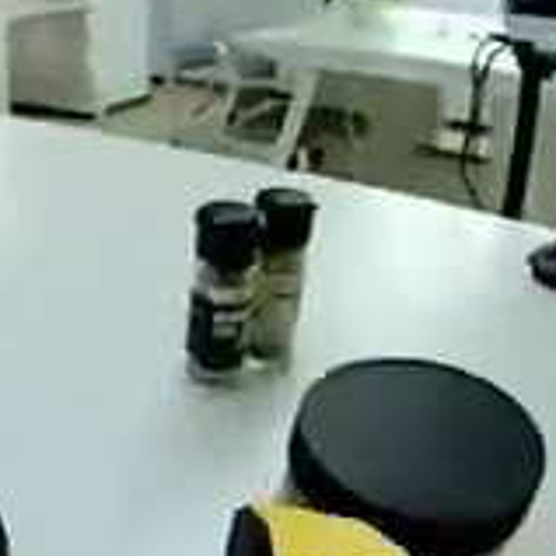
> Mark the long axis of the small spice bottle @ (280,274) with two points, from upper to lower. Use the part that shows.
(290,188) and (267,359)
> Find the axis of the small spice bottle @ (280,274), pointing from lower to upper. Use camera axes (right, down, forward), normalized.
(0.11, -0.92, -0.38)
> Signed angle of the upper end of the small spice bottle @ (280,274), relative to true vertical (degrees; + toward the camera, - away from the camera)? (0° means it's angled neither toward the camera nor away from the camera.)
-1
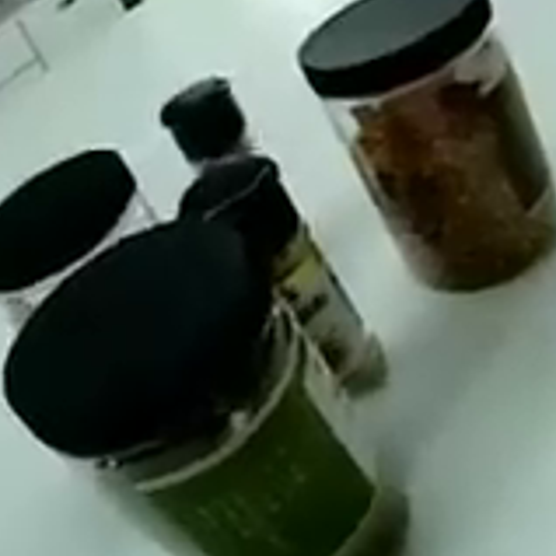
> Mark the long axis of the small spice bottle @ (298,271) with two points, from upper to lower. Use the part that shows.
(222,155) and (376,385)
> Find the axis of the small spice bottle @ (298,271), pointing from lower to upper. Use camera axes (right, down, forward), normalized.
(-0.48, -0.71, -0.51)
